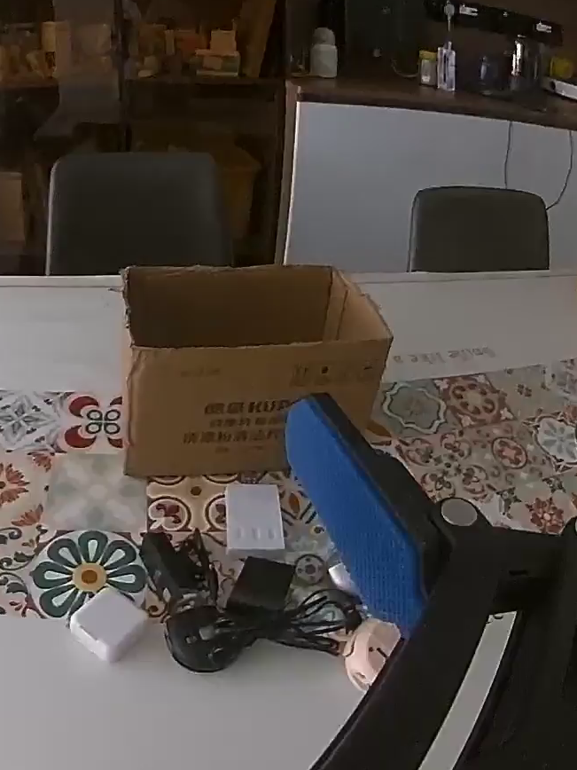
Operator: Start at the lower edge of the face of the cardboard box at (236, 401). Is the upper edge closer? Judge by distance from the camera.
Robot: Yes
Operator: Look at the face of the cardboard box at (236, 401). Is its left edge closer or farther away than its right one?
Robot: Closer
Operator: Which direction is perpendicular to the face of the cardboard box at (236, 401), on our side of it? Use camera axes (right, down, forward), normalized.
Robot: (0.24, 0.62, -0.75)
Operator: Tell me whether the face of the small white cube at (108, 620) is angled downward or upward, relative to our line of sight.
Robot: Up
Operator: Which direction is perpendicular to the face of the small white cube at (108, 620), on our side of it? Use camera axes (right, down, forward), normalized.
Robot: (0.21, -0.76, -0.62)
